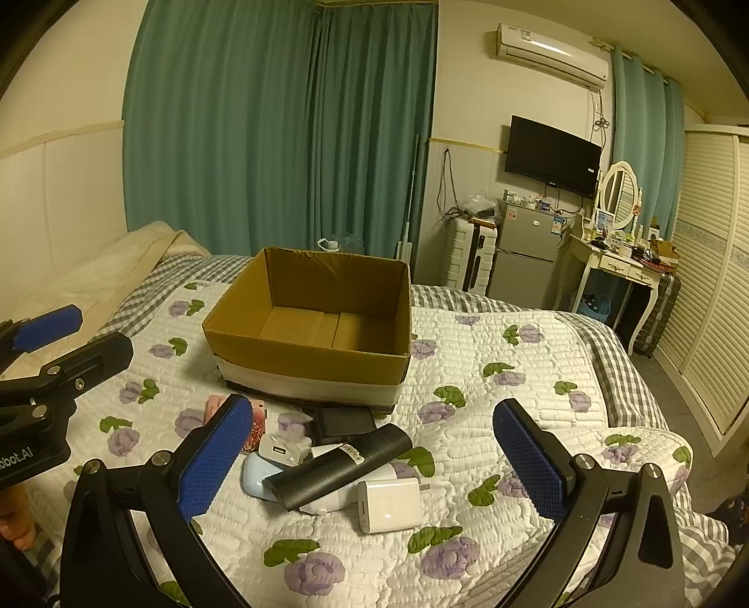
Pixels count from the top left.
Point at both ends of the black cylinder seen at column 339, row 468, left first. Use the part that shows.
column 271, row 498 and column 406, row 432
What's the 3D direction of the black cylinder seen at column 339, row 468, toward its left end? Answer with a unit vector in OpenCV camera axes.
(-0.75, 0.13, -0.64)
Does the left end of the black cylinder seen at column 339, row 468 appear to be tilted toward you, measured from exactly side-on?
Yes.
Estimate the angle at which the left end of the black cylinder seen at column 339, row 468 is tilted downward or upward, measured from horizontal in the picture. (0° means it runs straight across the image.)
Down by 26 degrees.
